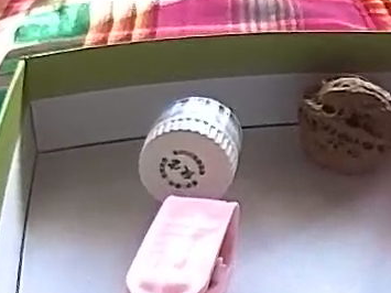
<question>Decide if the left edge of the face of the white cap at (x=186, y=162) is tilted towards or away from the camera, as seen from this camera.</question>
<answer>away</answer>
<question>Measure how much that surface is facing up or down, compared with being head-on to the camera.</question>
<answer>31 degrees down</answer>
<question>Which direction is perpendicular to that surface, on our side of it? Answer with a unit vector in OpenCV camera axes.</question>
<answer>[-0.20, 0.49, -0.85]</answer>
